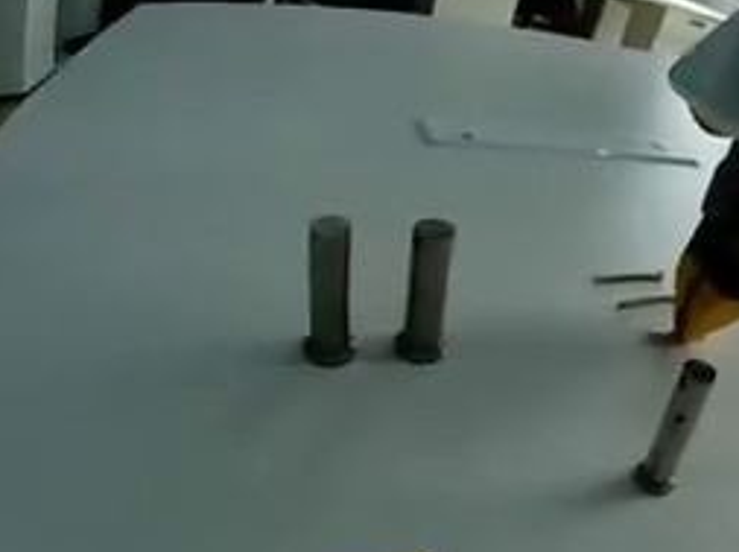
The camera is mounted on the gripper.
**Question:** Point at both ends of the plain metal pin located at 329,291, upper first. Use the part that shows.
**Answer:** 331,217 and 331,366

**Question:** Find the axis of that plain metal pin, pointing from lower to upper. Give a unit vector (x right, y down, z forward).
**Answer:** x=0.04, y=-0.85, z=-0.53

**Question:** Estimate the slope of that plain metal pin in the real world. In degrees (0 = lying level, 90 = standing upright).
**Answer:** 89°

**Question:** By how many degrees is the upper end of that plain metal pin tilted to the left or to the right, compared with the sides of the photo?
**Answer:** 0°

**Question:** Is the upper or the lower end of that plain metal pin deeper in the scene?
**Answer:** the lower end

